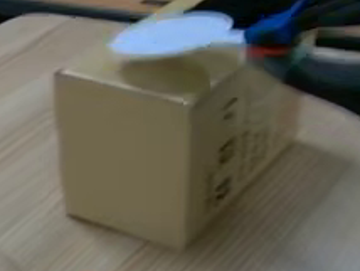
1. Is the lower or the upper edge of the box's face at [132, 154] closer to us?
upper
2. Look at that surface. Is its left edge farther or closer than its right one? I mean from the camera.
farther
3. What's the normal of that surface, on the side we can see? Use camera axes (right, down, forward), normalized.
x=-0.49, y=0.40, z=-0.78
